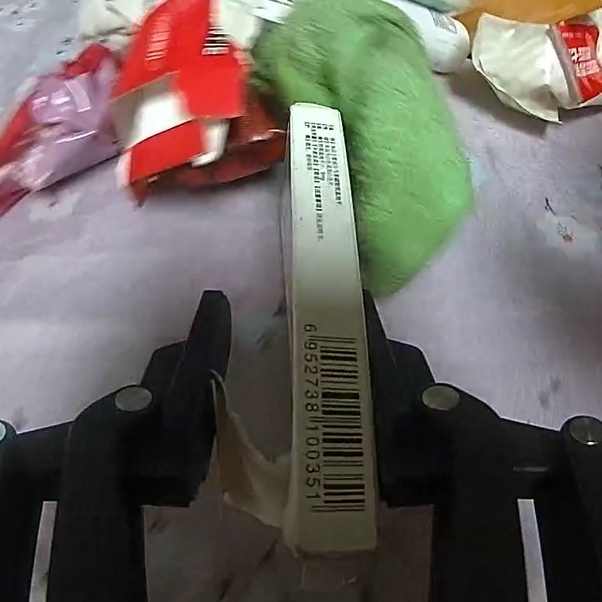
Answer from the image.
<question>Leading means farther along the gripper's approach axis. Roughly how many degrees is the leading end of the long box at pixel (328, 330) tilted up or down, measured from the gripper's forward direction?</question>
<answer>30° up</answer>
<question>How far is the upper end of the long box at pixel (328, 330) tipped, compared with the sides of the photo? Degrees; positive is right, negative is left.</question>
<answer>-3</answer>
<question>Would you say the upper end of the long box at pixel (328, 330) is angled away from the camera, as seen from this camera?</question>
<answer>yes</answer>
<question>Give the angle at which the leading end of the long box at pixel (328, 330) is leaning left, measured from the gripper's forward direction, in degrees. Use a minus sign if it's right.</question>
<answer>0</answer>
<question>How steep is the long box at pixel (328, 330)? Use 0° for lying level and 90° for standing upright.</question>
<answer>0°</answer>
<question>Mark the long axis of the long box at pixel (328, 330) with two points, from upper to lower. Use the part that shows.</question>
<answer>(313, 102) and (338, 555)</answer>
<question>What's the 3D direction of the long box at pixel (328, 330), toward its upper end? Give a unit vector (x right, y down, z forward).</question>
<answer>x=-0.02, y=-0.86, z=0.51</answer>
